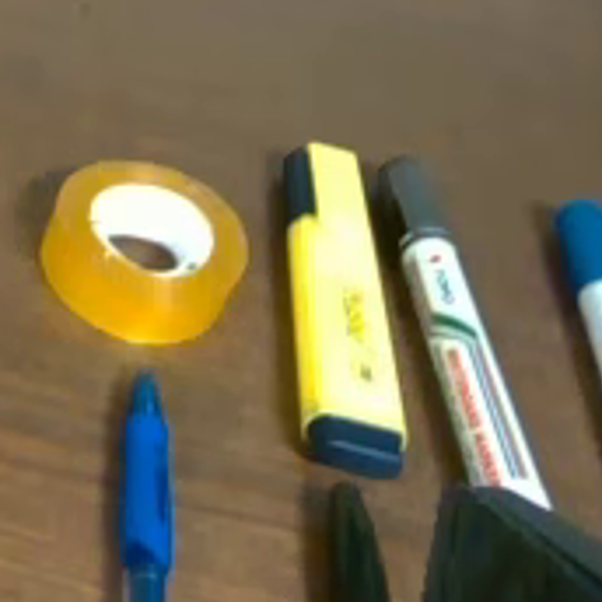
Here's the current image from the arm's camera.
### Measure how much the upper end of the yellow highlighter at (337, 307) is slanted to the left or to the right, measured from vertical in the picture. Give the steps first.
Ends: upper (316, 144); lower (360, 478)
Result: Left by 7 degrees.

